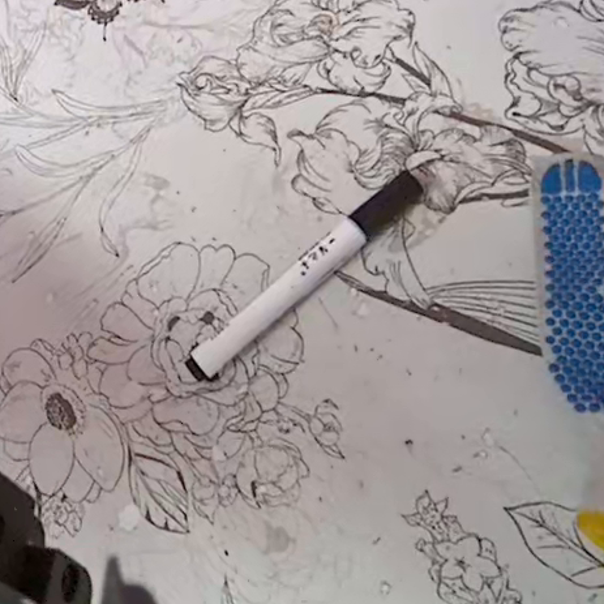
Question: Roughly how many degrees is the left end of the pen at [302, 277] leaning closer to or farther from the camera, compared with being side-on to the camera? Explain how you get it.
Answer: Ends: left [192, 375]; right [419, 175]
Axis, right to left (right, down, forward): x=-0.75, y=0.65, z=-0.05
Result: Closer to the camera by 4 degrees.

